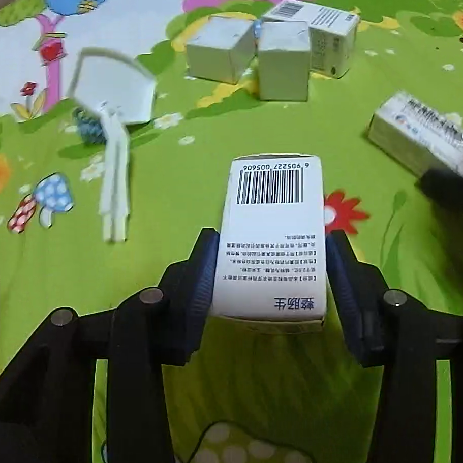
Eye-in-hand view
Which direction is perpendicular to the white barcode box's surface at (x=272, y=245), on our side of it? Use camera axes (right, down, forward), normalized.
x=-0.18, y=-0.42, z=-0.89
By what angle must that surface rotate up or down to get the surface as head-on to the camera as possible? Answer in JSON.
{"turn": "down", "degrees": 23}
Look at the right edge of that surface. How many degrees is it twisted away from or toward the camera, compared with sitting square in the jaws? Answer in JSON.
{"direction": "toward", "degrees": 5}
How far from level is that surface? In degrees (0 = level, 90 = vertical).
3°
